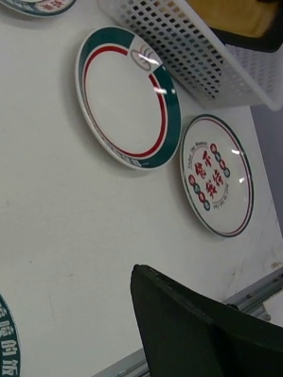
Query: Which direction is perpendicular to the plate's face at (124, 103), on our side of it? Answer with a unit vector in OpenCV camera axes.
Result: [0.74, -0.20, -0.65]
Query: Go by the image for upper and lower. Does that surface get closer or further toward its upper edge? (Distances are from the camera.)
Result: further
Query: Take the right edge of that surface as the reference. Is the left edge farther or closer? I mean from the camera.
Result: closer
